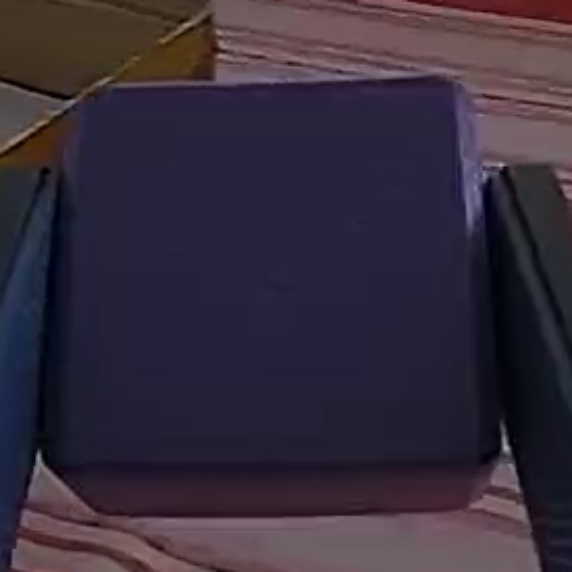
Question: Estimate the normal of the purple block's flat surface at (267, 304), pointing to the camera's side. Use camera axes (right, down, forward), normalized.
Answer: (-0.07, -0.37, -0.93)

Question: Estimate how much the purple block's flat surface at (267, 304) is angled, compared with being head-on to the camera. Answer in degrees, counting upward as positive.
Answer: 21

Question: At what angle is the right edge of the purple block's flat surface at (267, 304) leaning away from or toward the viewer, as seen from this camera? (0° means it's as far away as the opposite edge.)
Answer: Toward by 5°.

